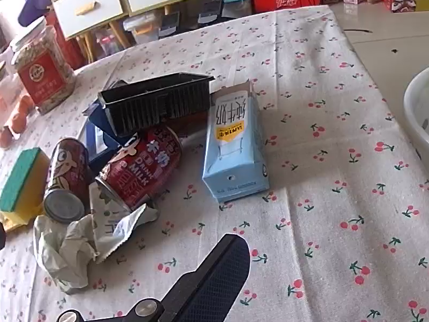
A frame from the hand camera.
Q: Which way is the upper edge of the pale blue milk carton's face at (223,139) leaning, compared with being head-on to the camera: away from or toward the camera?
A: away from the camera
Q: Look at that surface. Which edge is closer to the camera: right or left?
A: the right edge
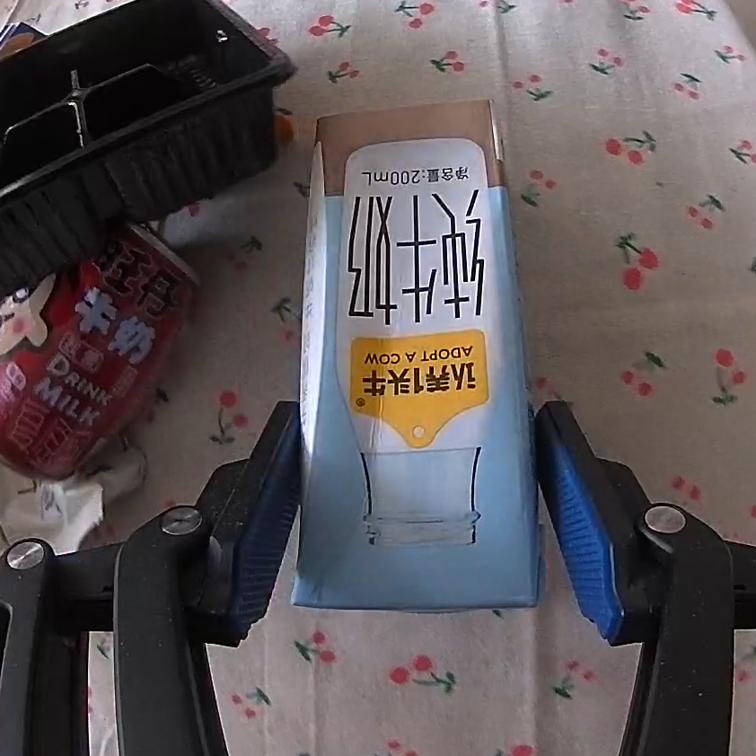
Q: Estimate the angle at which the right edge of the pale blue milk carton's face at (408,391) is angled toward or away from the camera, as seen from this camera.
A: toward the camera by 7 degrees
